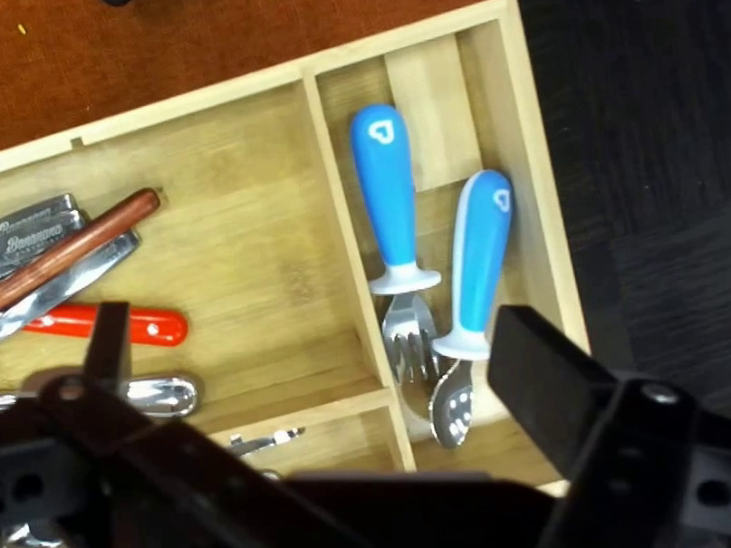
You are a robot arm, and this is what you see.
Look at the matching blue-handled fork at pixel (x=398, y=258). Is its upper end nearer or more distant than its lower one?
Nearer
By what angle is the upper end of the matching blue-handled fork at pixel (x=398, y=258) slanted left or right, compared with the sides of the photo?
Left by 8 degrees
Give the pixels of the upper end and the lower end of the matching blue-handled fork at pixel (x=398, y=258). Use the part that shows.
(x=376, y=104) and (x=422, y=417)
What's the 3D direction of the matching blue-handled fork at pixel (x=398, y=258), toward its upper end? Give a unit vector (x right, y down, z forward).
x=-0.14, y=-0.94, z=-0.31
